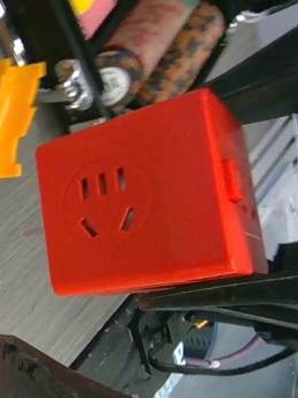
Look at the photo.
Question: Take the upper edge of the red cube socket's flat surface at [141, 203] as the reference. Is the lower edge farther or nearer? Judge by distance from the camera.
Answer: Nearer

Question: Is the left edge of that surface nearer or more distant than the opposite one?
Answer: More distant

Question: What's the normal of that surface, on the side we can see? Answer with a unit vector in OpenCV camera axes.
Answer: (-0.33, -0.15, -0.93)

